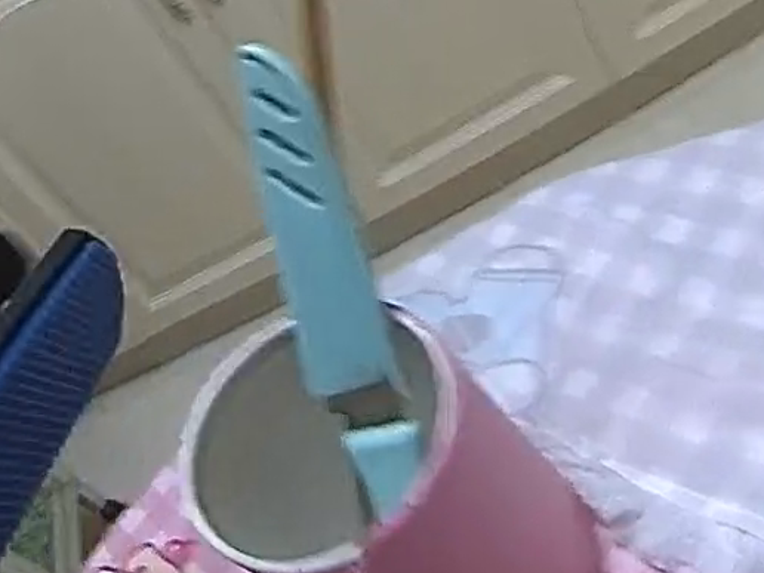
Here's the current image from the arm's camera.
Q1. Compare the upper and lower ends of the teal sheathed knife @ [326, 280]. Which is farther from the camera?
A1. lower

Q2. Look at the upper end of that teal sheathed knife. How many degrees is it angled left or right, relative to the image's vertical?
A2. left by 16 degrees

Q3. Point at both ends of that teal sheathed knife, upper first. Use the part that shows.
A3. [264, 41] and [399, 515]

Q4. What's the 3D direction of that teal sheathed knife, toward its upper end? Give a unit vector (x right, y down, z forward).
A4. (-0.24, -0.92, -0.32)

